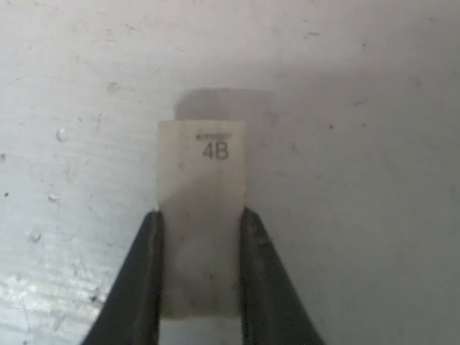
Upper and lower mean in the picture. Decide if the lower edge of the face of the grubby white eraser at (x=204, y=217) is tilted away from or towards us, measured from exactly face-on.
Away from us

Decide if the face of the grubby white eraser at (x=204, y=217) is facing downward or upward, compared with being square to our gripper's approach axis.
Upward

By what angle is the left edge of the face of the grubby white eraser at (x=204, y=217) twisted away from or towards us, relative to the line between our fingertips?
2 degrees away from us

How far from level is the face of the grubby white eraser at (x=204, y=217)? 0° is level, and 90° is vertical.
6 degrees

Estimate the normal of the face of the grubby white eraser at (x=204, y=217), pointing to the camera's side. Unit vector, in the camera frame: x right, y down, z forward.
[0.04, 0.11, -0.99]

